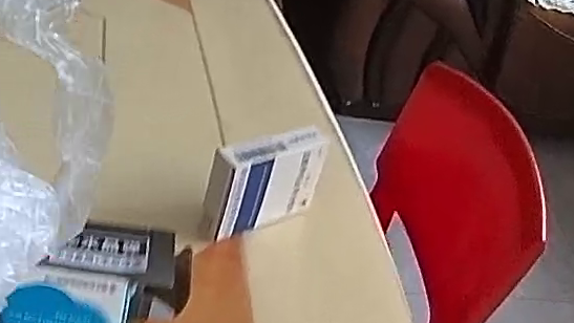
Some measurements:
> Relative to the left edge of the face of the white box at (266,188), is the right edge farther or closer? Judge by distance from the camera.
farther
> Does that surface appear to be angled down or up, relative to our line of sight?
down
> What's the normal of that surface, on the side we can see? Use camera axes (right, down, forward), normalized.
[0.62, 0.57, -0.55]
